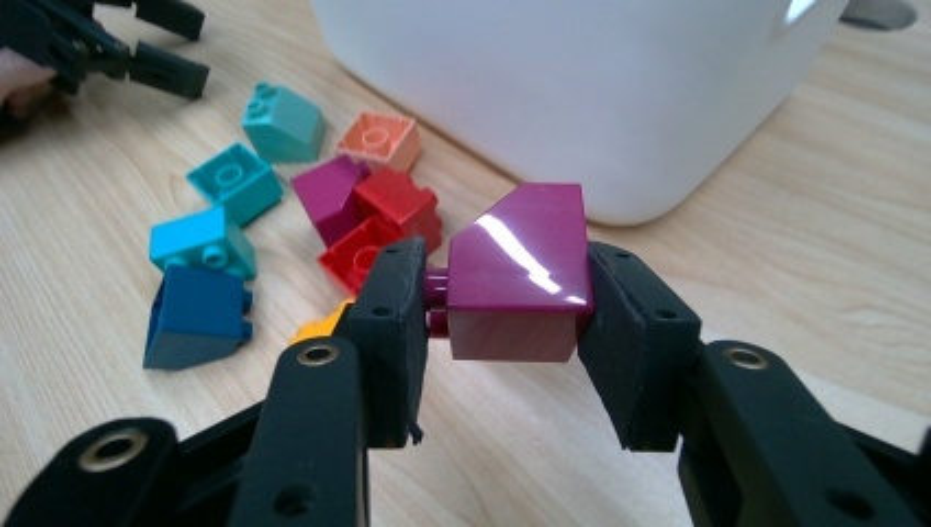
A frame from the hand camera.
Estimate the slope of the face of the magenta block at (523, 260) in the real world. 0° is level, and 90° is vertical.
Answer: 4°
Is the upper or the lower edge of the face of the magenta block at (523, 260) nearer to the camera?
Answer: The lower edge
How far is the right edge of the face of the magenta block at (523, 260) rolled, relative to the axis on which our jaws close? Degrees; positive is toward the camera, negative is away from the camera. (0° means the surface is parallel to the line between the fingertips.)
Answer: 3
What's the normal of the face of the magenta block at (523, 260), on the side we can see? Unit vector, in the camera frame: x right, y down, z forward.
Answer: [-0.05, -0.54, -0.84]
